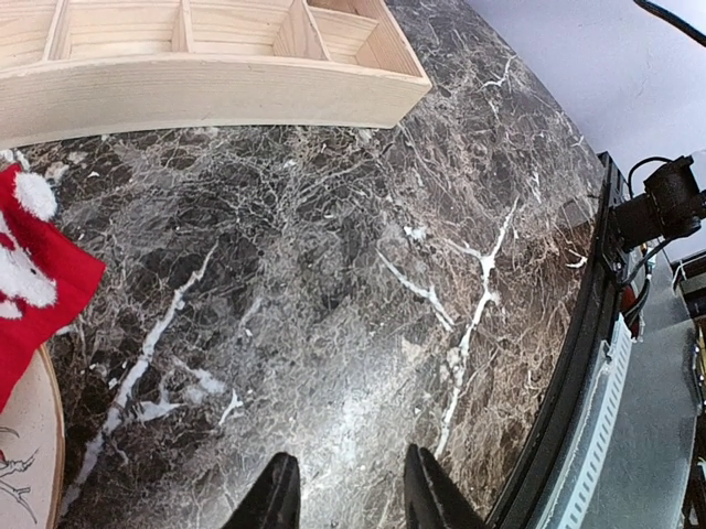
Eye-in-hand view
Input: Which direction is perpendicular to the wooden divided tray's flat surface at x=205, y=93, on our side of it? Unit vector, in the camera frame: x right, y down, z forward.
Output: (0.32, 0.93, -0.19)
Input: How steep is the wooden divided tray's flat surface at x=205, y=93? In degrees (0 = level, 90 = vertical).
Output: 90 degrees
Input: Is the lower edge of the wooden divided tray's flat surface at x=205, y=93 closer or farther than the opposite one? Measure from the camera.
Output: farther
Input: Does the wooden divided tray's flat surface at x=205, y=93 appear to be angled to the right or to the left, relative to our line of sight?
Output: right
